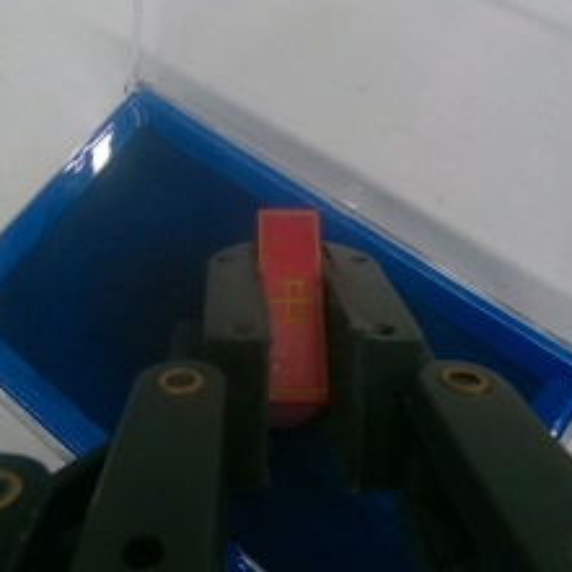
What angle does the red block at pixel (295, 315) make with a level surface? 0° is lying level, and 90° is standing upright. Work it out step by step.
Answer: Ends: lower (303, 425); upper (287, 209)
Axis, upper to lower (right, down, forward): x=0.06, y=0.93, z=-0.36
Up: x=0.00, y=-0.31, z=-0.95
Result: 3°
